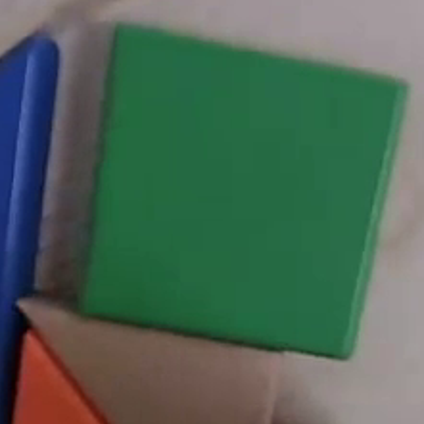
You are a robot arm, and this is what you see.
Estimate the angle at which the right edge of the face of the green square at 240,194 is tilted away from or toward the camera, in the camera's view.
toward by 5 degrees
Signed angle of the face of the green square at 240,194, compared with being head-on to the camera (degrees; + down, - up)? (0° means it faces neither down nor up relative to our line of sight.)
4
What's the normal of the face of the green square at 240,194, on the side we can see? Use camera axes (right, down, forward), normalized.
(-0.12, 0.08, -0.99)
